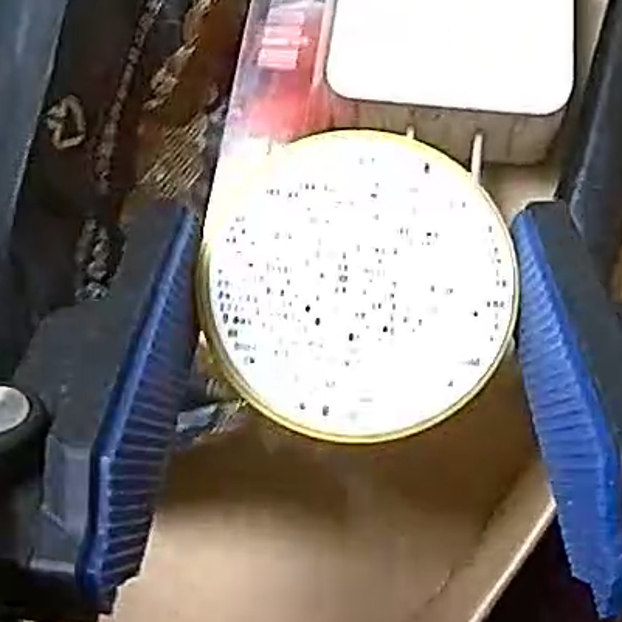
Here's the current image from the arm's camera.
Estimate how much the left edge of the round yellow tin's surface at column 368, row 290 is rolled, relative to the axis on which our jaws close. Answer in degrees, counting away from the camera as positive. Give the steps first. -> Normal (right, down, forward): (0.01, -0.26, -0.97)
Line between the fingertips: (1.00, 0.01, -0.04)
Result: -2
